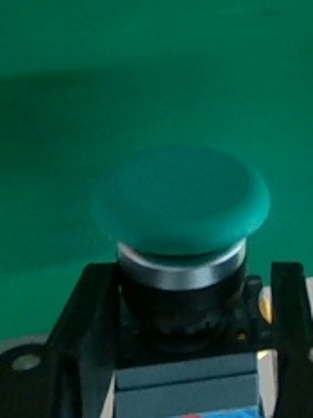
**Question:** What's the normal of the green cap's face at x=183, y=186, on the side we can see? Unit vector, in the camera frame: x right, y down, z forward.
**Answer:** (-0.06, -0.80, -0.60)

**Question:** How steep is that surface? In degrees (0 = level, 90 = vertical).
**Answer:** 84 deg

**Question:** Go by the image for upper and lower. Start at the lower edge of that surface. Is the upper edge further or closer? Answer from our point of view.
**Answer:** Further

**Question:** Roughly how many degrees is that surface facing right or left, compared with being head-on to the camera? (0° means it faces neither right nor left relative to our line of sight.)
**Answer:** Left by 4 deg

